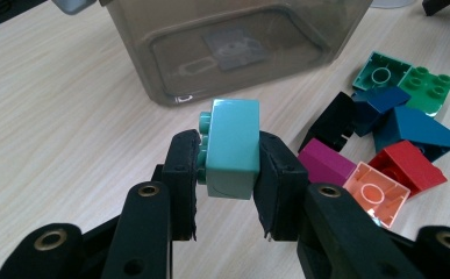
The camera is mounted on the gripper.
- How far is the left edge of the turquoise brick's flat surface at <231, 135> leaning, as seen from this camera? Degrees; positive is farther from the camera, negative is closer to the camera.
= -4
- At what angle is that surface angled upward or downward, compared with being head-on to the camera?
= 35 degrees up
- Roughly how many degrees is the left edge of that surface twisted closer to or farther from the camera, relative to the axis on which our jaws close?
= 2 degrees farther
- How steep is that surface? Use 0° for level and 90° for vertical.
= 1 degree
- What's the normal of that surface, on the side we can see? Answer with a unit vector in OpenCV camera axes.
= x=0.03, y=-0.56, z=-0.83
